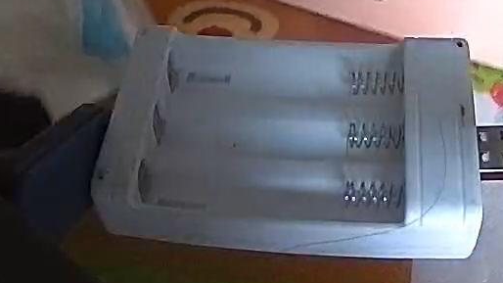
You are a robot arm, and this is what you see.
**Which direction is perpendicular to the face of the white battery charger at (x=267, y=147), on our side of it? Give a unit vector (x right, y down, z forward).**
(-0.08, -0.48, -0.87)

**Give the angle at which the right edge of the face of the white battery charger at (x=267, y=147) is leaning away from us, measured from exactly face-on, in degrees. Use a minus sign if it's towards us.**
-4

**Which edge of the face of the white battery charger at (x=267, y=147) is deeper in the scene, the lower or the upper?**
upper

